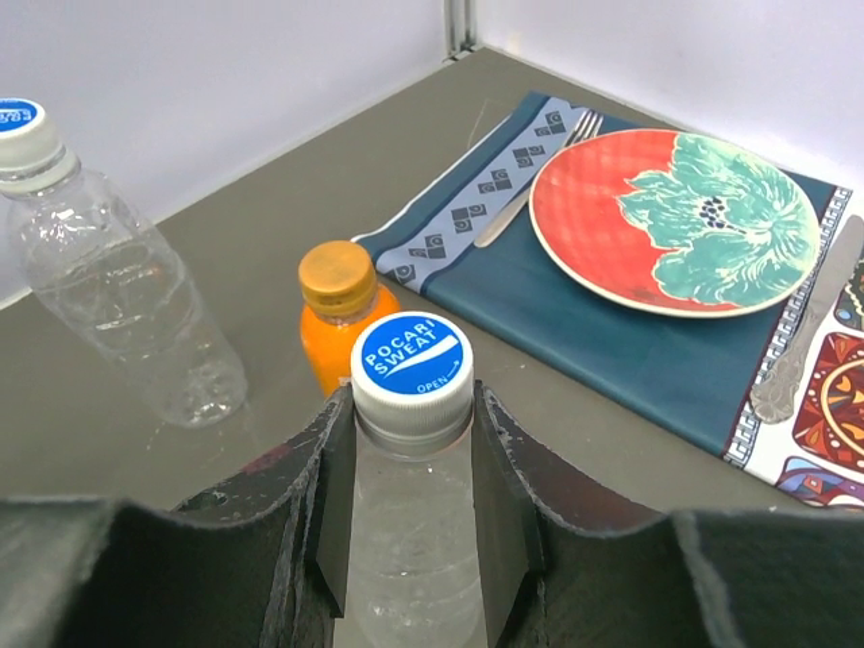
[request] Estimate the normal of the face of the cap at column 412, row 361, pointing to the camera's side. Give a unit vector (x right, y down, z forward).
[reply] (-0.02, -0.63, -0.77)
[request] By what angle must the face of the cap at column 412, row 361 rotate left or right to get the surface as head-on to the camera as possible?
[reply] Turn it right by 3 deg
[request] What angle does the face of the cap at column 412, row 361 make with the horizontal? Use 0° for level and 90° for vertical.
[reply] 4 deg
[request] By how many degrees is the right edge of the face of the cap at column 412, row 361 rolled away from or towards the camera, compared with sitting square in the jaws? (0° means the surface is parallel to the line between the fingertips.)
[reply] Towards by 2 deg
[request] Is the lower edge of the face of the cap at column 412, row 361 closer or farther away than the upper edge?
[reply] Closer
